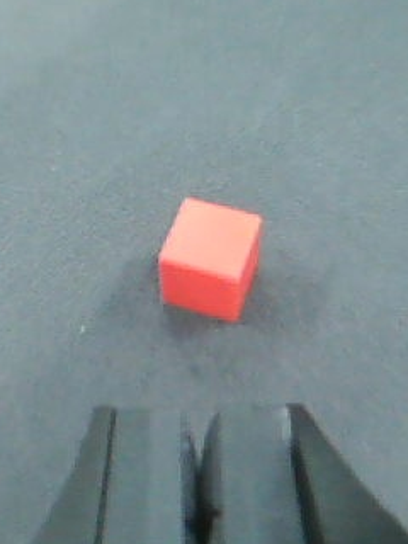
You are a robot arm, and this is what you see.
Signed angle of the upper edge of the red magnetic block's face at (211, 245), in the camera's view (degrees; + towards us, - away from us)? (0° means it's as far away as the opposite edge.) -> -40
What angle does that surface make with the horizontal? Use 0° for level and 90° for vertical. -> 2°
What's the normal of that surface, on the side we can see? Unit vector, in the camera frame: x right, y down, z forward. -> [0.02, -0.62, -0.78]
